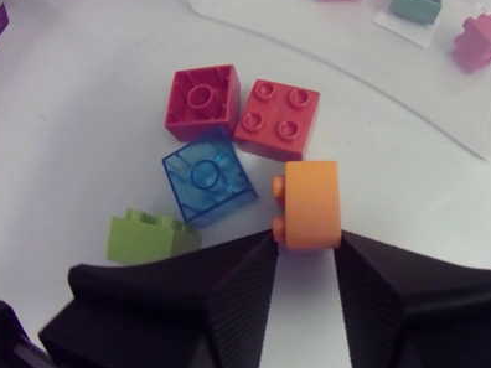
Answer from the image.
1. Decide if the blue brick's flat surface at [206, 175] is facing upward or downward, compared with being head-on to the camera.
Up
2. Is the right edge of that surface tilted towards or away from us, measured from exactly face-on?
Towards
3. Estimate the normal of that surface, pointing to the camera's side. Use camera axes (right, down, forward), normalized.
[-0.12, -0.20, -0.97]
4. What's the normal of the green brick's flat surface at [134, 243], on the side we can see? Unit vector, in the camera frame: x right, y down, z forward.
[-0.18, -0.23, -0.96]
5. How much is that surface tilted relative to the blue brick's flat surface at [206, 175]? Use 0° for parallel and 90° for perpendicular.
4 deg
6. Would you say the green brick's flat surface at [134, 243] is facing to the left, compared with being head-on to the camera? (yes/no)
Yes
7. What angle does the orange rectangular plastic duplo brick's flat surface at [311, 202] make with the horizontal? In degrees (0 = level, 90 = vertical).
2 deg
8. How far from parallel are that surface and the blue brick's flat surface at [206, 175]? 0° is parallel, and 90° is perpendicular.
4 deg
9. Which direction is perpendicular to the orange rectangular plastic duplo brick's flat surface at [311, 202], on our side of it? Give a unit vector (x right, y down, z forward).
[-0.18, -0.20, -0.96]
